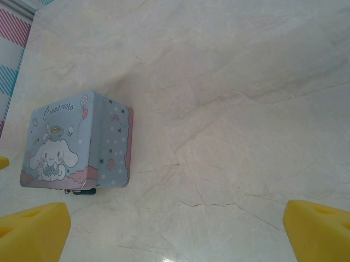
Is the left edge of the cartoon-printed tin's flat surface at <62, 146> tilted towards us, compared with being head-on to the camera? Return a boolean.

False

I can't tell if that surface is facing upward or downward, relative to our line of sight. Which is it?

Up

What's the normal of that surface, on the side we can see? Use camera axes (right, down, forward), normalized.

(-0.54, -0.20, -0.82)

